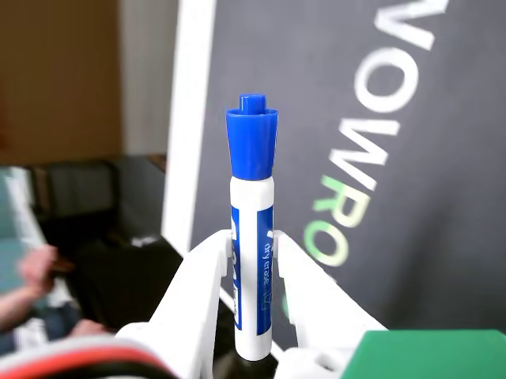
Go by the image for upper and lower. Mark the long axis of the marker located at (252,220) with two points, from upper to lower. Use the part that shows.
(253,94) and (250,360)
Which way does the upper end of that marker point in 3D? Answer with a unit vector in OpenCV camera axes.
[0.01, -0.93, -0.37]
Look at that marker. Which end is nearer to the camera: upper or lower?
Upper.
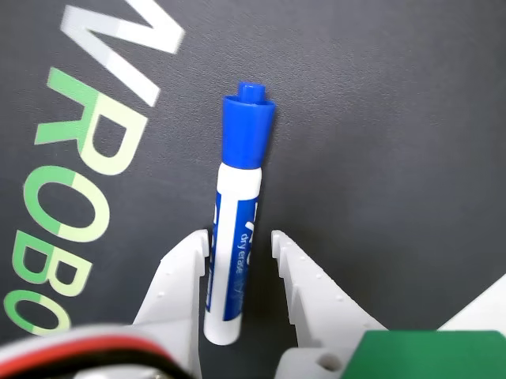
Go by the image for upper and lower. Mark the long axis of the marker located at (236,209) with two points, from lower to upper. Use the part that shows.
(219,344) and (252,83)
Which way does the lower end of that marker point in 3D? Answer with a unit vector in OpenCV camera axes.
[-0.14, 0.91, 0.39]
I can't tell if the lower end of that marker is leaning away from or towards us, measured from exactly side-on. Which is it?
Away.
